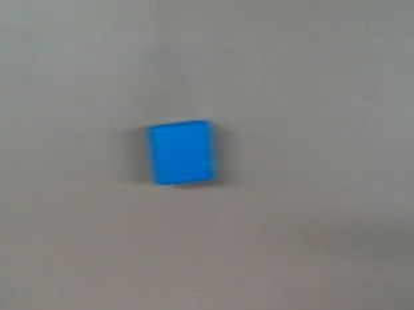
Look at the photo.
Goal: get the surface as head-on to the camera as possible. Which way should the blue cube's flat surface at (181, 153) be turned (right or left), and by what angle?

turn it 2° right

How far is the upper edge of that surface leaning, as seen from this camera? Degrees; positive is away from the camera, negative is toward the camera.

-4

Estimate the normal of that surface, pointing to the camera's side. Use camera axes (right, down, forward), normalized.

(0.01, 0.07, -1.00)

